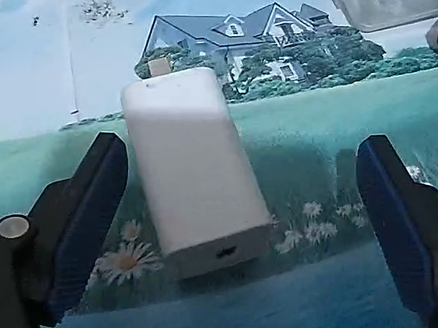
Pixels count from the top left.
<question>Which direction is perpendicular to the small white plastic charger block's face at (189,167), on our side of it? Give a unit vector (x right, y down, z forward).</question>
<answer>x=0.01, y=-0.31, z=-0.95</answer>
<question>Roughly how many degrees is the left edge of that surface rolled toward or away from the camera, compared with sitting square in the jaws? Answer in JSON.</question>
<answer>{"direction": "toward", "degrees": 2}</answer>
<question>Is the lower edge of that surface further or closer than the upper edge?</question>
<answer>closer</answer>
